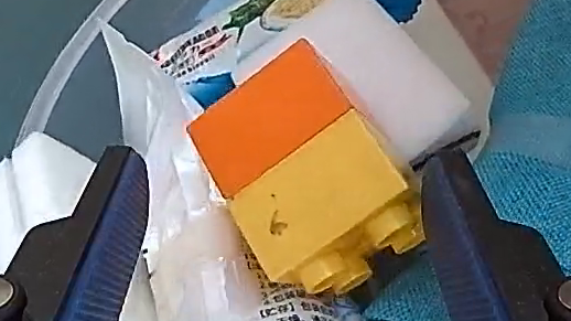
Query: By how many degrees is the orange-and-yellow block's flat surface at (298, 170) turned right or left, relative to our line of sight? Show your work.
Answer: Normal (right, down, forward): [-0.39, -0.21, -0.89]
Result: Left by 23 degrees.
